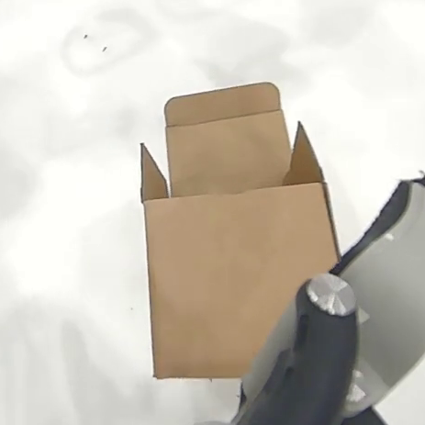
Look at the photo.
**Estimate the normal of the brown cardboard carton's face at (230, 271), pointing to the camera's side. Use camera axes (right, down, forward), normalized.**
(-0.06, -0.14, -0.99)

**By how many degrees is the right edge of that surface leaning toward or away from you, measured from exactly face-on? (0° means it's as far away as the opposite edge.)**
Toward by 1 degree.

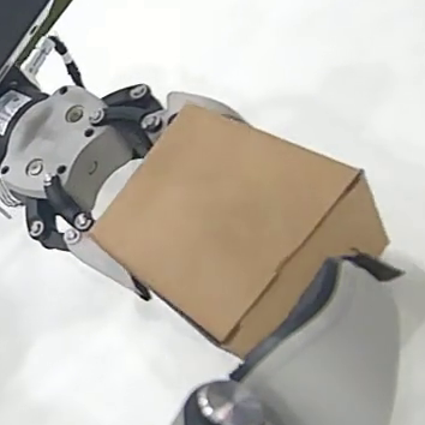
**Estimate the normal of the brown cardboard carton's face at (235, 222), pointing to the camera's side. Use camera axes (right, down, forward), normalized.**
(-0.28, -0.38, -0.88)

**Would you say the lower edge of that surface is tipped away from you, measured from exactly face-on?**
No.

